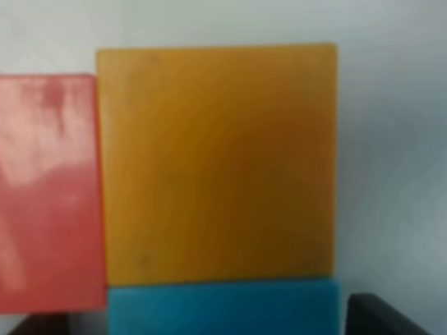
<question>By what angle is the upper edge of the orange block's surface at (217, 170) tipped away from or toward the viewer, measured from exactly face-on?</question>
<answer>1° toward the viewer</answer>
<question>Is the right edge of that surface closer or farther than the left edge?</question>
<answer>farther</answer>
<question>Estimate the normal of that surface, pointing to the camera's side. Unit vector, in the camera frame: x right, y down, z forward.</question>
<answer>(0.17, 0.00, -0.99)</answer>
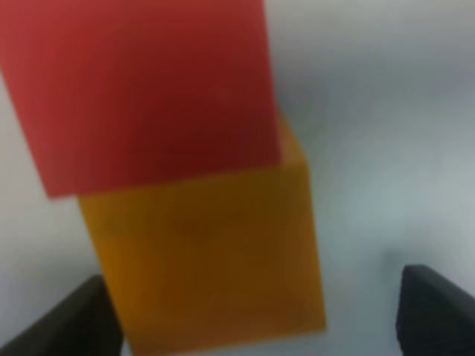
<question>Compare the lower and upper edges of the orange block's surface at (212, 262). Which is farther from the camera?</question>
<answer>the lower edge</answer>
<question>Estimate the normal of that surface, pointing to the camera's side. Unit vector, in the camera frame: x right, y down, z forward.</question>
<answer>(0.09, 0.39, -0.91)</answer>
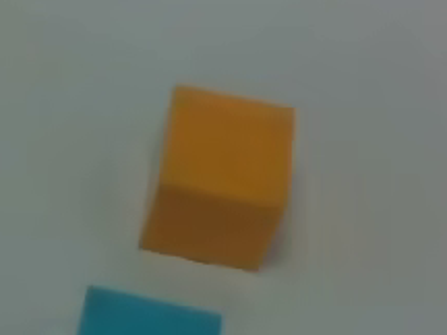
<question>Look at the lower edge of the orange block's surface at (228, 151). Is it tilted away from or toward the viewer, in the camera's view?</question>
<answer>toward the viewer</answer>
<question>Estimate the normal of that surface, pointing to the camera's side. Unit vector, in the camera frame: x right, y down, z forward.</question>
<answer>(0.29, -0.55, -0.78)</answer>
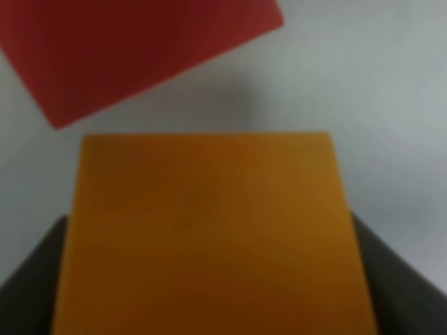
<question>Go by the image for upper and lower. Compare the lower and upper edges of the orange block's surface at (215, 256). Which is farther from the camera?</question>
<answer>the upper edge</answer>
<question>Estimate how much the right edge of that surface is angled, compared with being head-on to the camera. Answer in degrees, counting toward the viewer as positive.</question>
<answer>-5</answer>
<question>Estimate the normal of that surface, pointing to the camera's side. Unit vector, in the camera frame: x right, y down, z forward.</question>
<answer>(0.10, -0.34, -0.93)</answer>
